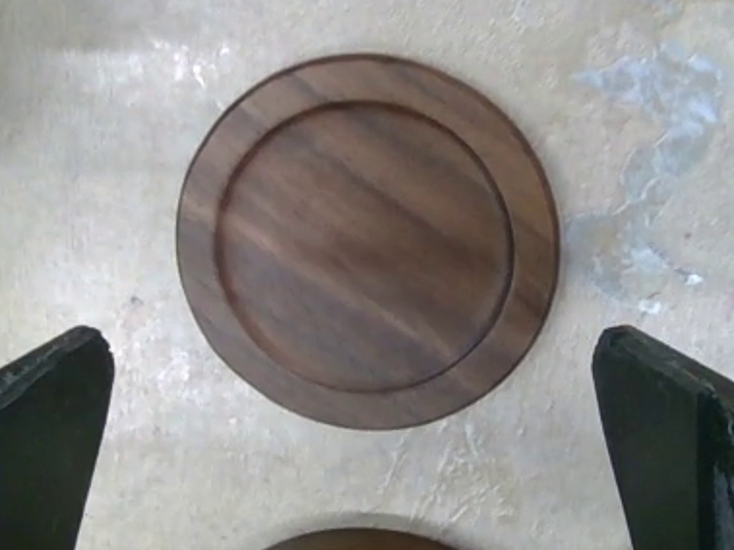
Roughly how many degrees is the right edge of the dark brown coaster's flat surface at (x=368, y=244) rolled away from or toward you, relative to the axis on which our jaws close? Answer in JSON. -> {"direction": "toward", "degrees": 9}
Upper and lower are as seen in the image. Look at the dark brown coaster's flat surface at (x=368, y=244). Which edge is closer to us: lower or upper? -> Upper
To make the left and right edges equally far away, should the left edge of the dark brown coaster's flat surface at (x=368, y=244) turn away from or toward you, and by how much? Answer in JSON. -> {"turn": "toward", "degrees": 9}
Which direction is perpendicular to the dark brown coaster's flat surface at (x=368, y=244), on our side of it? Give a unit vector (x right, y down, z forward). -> x=-0.16, y=0.28, z=-0.95
